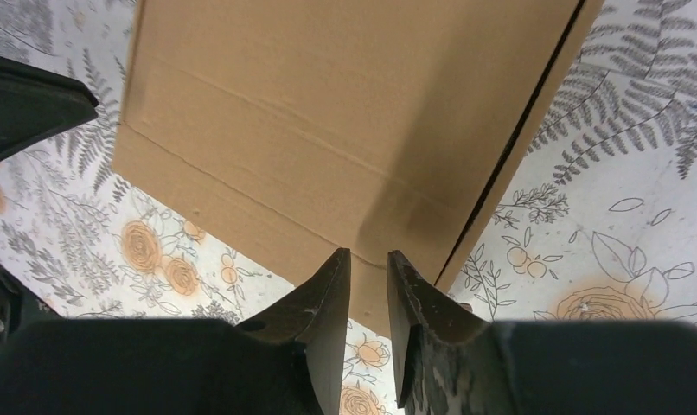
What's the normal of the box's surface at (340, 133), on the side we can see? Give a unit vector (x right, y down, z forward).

[-0.40, 0.16, -0.90]

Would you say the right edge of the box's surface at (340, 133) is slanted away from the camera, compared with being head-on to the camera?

no

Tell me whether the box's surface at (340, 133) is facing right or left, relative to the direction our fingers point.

left

